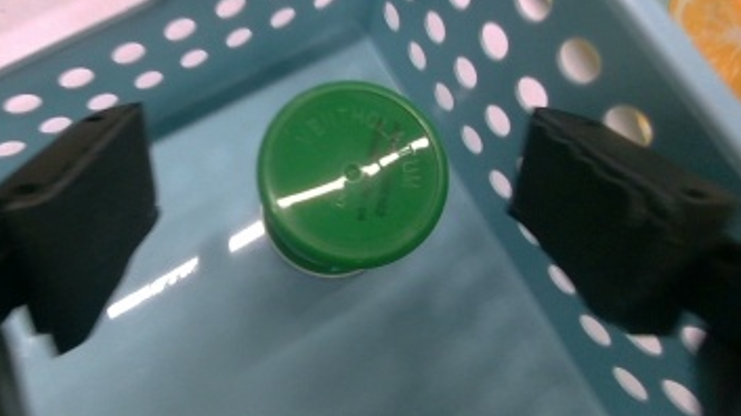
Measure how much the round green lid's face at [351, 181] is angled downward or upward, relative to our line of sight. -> Upward by 14°.
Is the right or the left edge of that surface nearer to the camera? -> The left edge.
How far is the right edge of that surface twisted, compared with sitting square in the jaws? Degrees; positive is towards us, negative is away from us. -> -3
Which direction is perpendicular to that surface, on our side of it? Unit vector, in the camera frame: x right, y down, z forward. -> [0.19, -0.18, -0.96]
